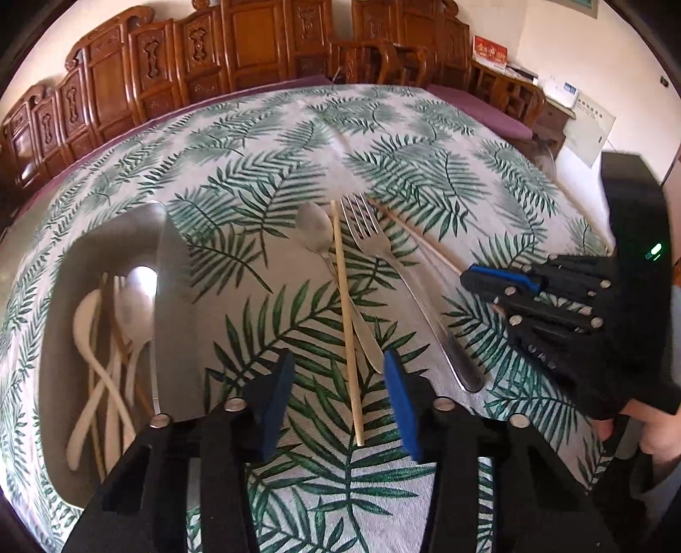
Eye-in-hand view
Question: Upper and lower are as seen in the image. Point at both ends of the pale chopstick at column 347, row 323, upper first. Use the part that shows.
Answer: column 333, row 200 and column 360, row 446

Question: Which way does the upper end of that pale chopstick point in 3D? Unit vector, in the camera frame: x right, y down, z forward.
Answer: (-0.09, -0.83, 0.55)

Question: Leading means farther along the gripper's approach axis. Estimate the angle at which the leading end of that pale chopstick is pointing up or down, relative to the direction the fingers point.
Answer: up by 44°

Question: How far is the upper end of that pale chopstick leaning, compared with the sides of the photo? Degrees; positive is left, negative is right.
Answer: 6

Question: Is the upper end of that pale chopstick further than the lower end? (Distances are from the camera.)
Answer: yes

